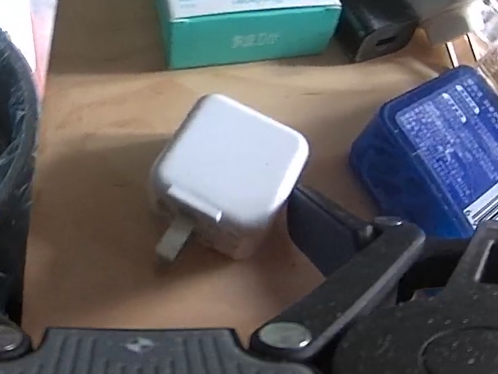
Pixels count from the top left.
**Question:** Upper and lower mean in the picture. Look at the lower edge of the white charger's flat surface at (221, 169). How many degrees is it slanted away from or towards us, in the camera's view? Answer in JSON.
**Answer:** {"direction": "towards", "degrees": 26}

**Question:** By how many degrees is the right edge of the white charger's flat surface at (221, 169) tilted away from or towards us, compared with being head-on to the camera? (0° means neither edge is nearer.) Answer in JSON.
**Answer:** {"direction": "away", "degrees": 7}

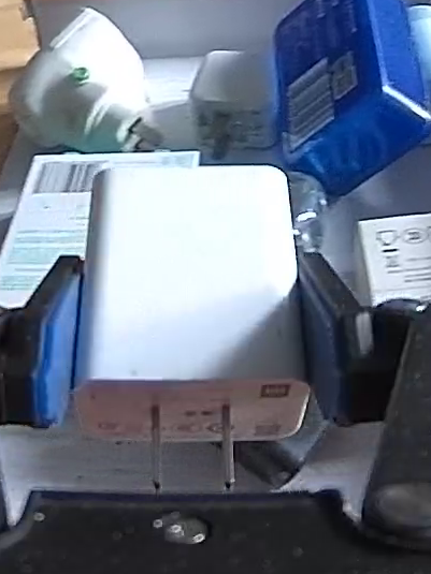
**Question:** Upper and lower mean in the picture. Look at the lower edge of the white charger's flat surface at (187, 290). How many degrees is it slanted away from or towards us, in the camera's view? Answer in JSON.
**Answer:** {"direction": "towards", "degrees": 36}

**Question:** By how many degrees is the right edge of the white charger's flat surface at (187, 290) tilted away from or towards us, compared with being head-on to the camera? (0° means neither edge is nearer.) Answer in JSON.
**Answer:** {"direction": "none", "degrees": 0}

